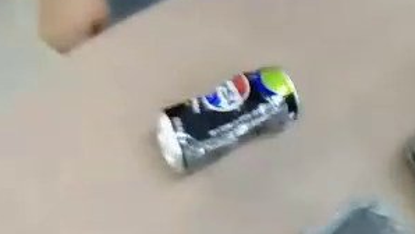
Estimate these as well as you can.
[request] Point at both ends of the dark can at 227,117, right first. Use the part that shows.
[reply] 293,84 and 161,152
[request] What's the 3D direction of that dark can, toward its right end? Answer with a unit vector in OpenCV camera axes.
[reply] [0.87, -0.43, 0.26]
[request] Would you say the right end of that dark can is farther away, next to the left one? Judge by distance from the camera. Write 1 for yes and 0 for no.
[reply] 1
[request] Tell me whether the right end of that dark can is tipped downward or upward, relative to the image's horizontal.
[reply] up
